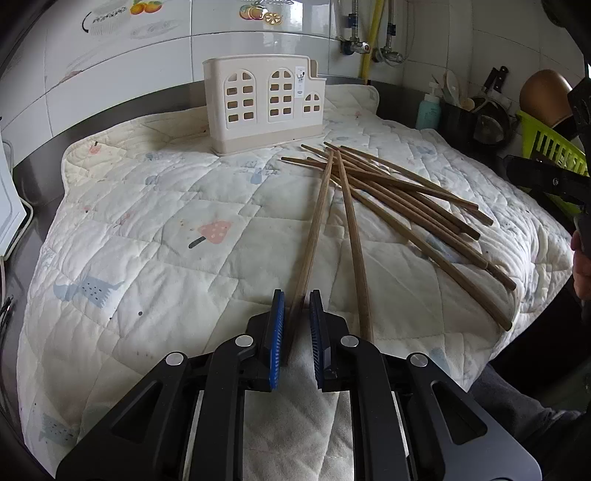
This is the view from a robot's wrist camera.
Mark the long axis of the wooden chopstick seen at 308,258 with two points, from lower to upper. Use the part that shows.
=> 282,363 and 331,152
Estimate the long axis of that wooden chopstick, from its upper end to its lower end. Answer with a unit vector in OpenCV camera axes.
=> x=-0.21, y=0.68, z=-0.70
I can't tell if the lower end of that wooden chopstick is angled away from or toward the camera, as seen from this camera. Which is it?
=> Toward the camera.
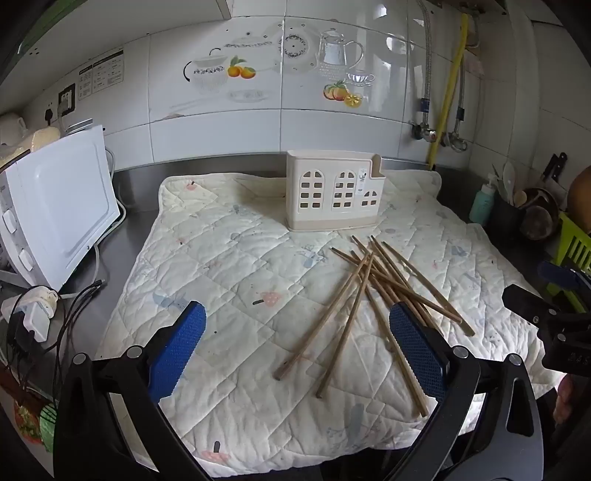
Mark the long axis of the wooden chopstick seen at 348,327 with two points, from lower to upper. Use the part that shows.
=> 317,397 and 373,253
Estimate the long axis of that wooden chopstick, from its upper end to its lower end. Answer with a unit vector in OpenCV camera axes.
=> x=-0.44, y=0.55, z=-0.71
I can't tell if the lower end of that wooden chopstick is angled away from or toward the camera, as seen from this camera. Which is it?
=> Toward the camera.
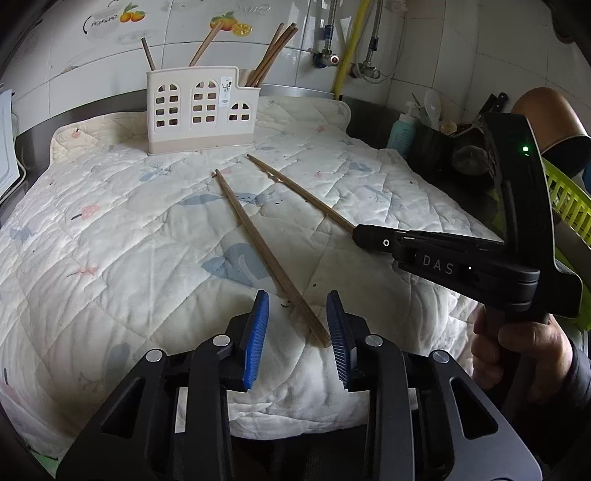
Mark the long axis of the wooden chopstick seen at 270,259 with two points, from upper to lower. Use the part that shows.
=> 215,170 and 329,345
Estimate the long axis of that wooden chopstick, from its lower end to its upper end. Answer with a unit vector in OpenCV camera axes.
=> x=-0.49, y=-0.60, z=0.63
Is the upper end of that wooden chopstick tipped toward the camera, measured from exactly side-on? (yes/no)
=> No.
